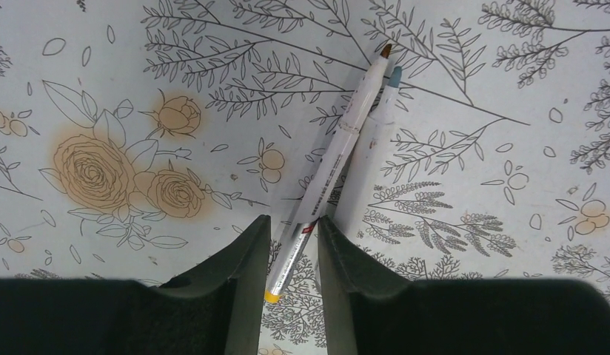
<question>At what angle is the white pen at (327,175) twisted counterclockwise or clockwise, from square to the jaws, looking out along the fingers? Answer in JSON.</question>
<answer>{"direction": "clockwise", "degrees": 22}</answer>
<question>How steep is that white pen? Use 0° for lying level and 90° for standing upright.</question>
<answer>1 degree</answer>
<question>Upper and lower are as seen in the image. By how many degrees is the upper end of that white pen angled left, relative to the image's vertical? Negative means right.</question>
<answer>-25</answer>
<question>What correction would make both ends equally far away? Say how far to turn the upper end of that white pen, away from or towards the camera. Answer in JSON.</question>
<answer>{"turn": "away", "degrees": 27}</answer>
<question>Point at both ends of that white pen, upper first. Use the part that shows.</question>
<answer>(389,44) and (267,301)</answer>
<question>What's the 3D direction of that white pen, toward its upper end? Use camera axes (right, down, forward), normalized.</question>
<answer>(0.37, -0.83, -0.41)</answer>
